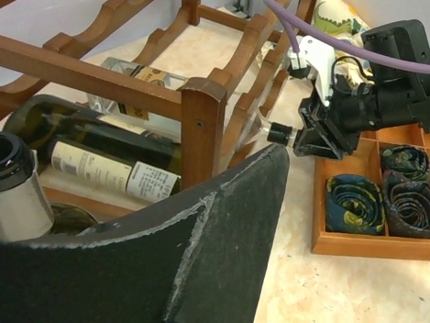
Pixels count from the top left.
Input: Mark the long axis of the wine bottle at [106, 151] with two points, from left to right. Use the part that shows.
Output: [12, 112] and [182, 184]
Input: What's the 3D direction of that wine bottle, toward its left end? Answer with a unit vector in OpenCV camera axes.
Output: [-0.88, -0.44, 0.19]
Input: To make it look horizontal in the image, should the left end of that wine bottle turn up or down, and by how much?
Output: turn it 23° down
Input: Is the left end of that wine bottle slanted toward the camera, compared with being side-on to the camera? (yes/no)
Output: no
